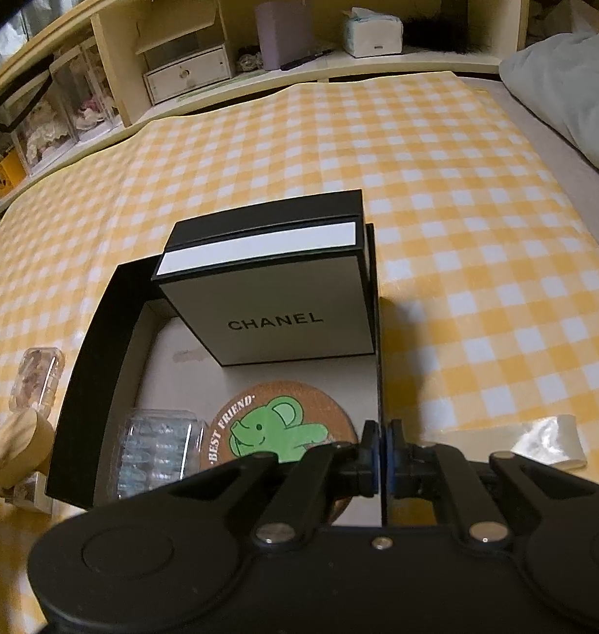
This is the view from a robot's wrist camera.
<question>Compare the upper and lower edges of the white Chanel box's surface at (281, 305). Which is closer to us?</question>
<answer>the upper edge</answer>
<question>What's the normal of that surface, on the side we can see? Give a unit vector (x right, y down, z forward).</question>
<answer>x=-0.05, y=0.79, z=-0.62</answer>
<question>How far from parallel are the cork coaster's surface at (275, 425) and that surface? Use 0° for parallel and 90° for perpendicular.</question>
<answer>90 deg</answer>
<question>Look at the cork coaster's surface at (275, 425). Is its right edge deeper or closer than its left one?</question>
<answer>closer</answer>
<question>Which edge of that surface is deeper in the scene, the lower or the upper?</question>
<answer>the upper edge</answer>
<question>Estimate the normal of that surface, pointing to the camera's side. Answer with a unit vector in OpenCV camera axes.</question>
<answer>x=-0.24, y=-0.61, z=-0.76</answer>
